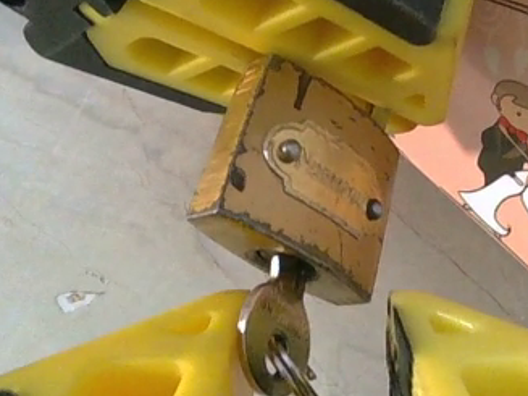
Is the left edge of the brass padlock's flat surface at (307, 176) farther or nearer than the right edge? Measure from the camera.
nearer
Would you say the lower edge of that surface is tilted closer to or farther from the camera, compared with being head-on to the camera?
closer to the camera
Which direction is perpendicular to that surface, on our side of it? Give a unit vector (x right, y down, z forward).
(0.56, -0.13, -0.82)
